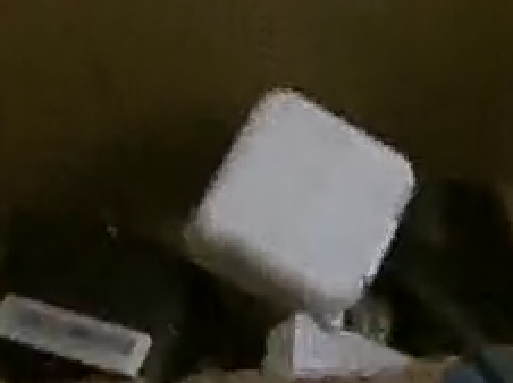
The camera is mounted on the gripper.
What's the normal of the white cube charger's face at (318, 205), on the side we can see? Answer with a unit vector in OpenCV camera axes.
x=0.30, y=-0.24, z=-0.92
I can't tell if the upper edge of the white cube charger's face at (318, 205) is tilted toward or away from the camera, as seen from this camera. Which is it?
Away from the camera
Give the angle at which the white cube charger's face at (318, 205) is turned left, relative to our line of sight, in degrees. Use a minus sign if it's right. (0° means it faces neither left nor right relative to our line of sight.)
-20
